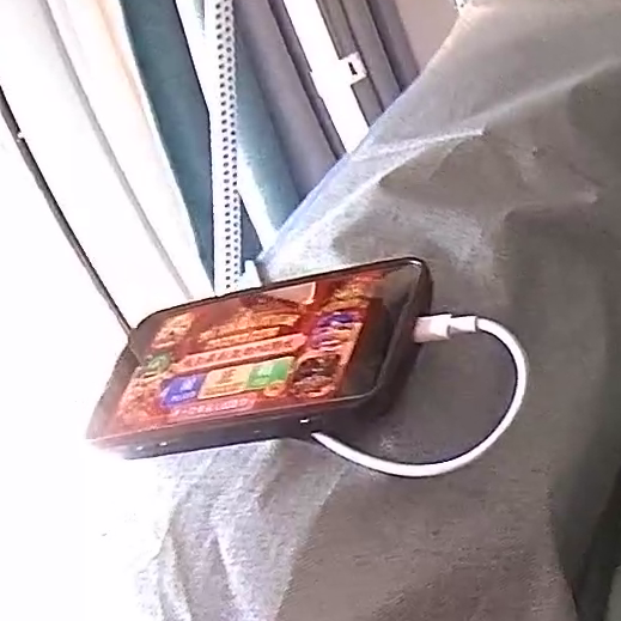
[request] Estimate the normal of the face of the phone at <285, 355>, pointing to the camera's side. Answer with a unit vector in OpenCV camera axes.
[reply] x=-0.42, y=-0.73, z=-0.54
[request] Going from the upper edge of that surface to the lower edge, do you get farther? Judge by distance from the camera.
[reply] No.
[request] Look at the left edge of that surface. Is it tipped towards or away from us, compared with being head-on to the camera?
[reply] Away.
